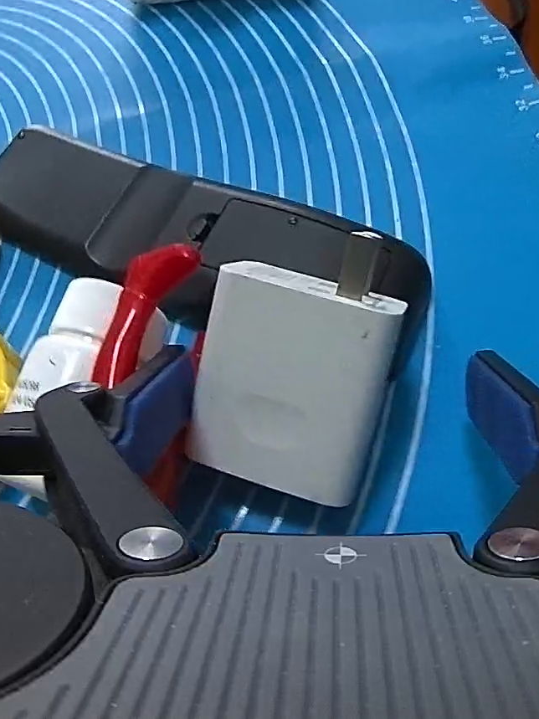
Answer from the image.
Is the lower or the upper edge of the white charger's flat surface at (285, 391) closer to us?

the upper edge

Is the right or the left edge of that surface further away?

the left edge

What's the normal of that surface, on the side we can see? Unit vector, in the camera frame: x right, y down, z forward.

(-0.25, 0.12, -0.96)

